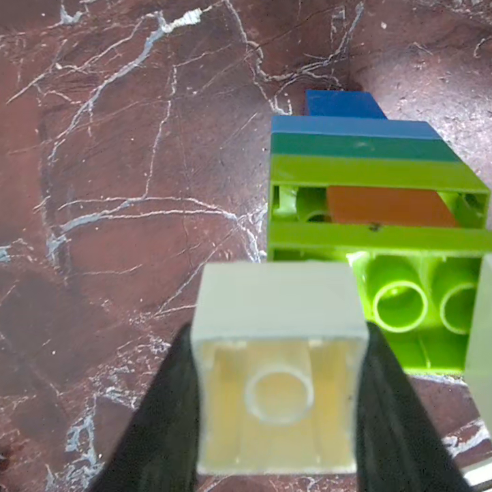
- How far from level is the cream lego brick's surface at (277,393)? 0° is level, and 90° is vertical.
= 5 degrees
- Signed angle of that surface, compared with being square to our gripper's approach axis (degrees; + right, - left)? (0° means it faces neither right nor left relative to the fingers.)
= 1
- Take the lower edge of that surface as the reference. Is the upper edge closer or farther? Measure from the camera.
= Closer
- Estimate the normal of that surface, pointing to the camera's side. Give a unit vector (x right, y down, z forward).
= x=-0.05, y=0.46, z=-0.88
